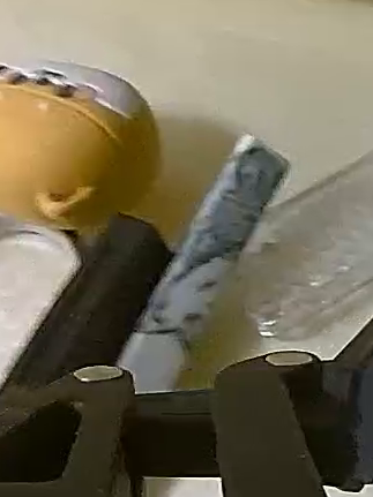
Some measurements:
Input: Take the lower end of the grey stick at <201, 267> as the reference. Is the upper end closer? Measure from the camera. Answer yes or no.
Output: No.
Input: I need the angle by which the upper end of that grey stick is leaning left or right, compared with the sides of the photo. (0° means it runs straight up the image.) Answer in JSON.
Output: {"direction": "right", "degrees": 28}
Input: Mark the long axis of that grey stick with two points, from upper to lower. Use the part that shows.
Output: <269, 145> and <137, 390>
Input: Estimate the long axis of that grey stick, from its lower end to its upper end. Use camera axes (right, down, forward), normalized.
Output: (0.49, -0.84, 0.26)
